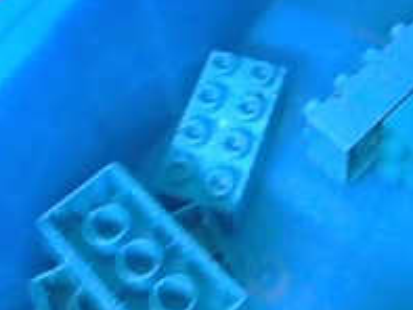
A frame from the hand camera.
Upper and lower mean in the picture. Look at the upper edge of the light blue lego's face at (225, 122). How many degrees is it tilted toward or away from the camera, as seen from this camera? 28° away from the camera
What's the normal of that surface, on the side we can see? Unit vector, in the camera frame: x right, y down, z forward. x=-0.06, y=-0.44, z=-0.90
